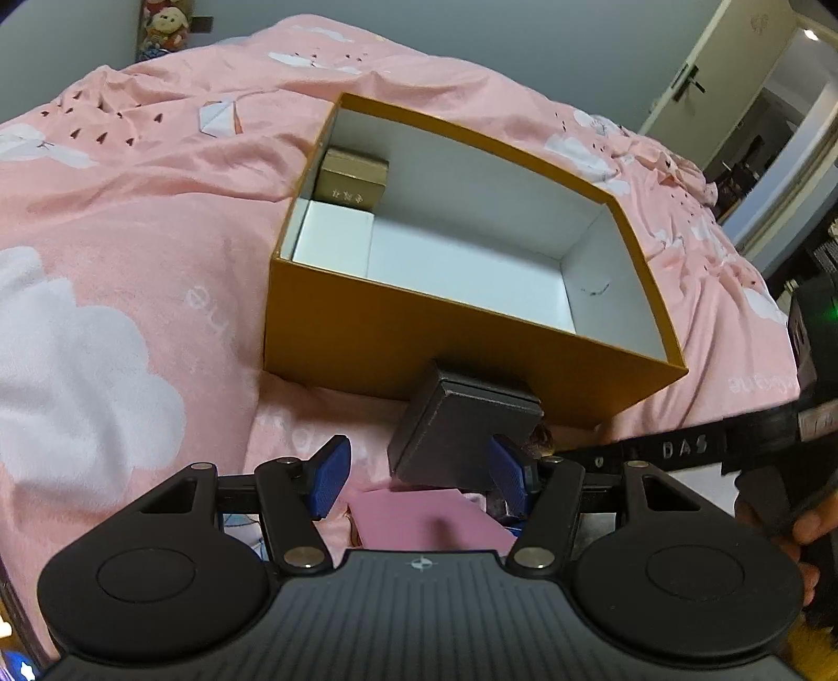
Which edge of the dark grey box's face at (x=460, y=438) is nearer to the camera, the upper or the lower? upper
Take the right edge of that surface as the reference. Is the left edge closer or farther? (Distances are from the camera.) closer
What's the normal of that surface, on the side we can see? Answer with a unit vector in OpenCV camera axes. (0.21, 0.45, -0.87)
